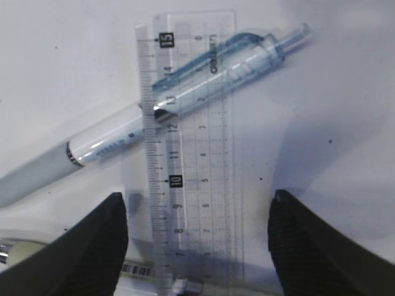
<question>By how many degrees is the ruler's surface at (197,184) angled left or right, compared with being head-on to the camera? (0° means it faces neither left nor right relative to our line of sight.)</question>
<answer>2 degrees left</answer>
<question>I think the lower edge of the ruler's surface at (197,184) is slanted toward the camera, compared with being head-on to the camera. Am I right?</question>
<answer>no</answer>
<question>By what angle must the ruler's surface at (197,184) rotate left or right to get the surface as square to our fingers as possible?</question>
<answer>turn it 4 degrees right</answer>
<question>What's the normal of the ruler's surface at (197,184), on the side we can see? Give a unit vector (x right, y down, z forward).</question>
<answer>[-0.04, 0.25, -0.97]</answer>
